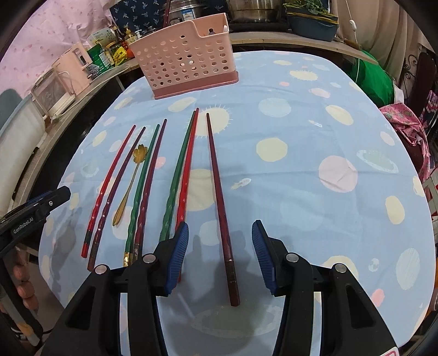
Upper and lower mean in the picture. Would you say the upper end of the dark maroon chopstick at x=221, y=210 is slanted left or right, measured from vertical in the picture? left
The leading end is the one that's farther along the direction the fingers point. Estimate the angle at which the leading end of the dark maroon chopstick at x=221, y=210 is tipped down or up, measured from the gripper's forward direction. up by 42 degrees
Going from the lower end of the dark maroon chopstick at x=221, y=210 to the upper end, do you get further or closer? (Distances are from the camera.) further
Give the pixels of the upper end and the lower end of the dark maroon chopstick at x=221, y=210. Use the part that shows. x=207, y=112 and x=235, y=306
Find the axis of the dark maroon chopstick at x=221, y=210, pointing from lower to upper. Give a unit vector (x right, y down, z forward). [-0.12, -0.82, 0.57]
